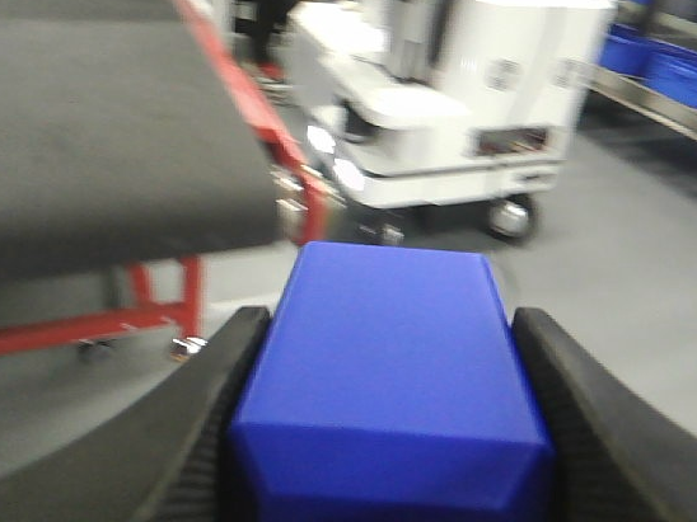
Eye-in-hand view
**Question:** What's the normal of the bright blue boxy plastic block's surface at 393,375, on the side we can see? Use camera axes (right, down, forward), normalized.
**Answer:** (0.06, -0.91, -0.41)

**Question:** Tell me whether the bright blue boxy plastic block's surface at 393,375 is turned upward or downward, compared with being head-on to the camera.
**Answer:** up

